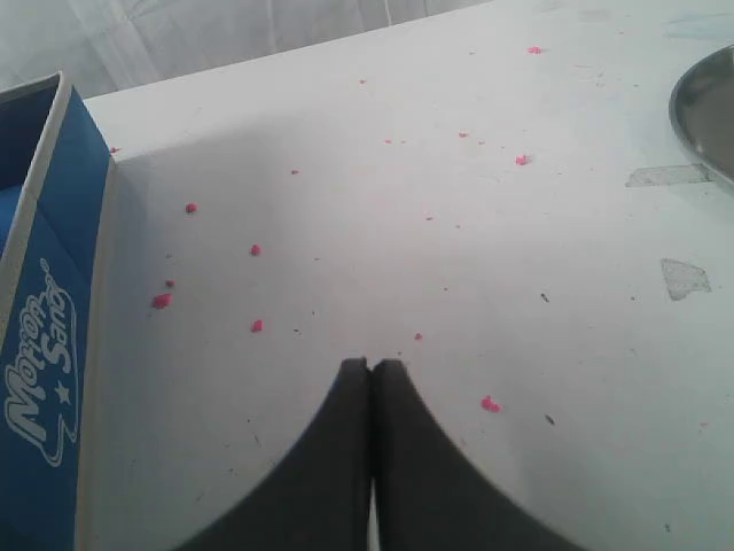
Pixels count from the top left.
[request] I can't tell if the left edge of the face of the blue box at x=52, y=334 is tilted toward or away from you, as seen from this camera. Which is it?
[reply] toward
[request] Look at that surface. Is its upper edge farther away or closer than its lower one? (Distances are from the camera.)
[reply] farther away
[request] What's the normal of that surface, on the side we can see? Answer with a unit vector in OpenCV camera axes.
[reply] [0.93, -0.33, 0.15]
